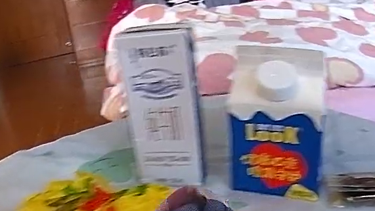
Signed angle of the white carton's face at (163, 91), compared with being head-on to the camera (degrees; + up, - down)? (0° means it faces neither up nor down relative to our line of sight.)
-20
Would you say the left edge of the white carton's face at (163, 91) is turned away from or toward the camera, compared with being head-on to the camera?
Away from the camera
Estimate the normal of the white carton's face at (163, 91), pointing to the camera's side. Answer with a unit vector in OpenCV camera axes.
x=-0.14, y=0.36, z=-0.92
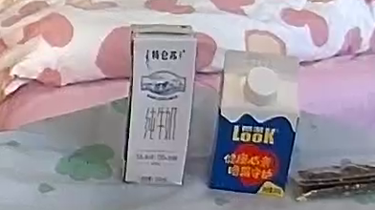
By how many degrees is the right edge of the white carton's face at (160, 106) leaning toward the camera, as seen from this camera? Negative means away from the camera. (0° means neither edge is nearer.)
-4
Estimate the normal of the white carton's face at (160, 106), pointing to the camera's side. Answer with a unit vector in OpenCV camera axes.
x=0.11, y=0.40, z=-0.91
